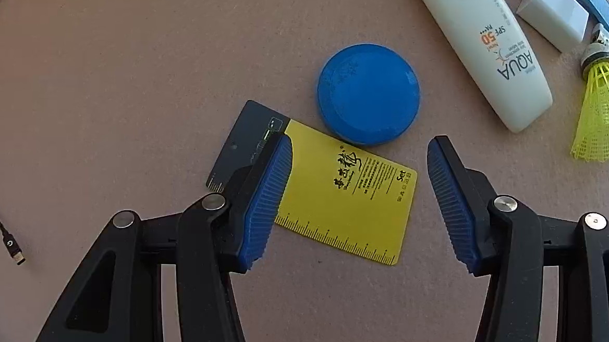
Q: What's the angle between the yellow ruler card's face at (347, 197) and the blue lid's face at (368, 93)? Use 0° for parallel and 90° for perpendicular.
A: 1 degree
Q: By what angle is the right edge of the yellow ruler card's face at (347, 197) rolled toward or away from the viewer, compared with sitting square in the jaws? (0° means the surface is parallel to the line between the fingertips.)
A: away from the viewer by 8 degrees
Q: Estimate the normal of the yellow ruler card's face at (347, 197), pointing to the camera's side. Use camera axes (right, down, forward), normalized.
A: [-0.01, -0.02, -1.00]
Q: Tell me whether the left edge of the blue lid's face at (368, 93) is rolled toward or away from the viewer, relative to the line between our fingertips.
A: toward the viewer
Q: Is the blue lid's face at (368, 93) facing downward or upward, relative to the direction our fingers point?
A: upward
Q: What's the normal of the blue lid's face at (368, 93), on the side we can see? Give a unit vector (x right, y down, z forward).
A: [-0.02, 0.00, -1.00]
